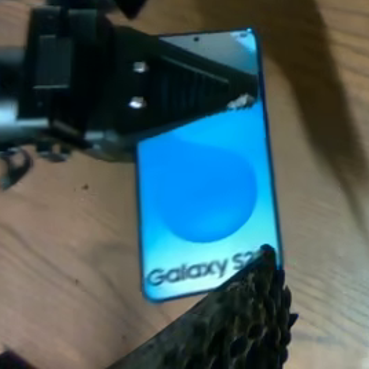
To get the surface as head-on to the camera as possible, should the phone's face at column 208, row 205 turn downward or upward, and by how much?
turn it 2 degrees down

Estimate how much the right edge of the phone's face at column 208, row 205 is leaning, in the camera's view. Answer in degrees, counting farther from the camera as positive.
-10

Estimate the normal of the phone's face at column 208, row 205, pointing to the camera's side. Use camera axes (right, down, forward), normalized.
x=-0.22, y=-0.09, z=-0.97

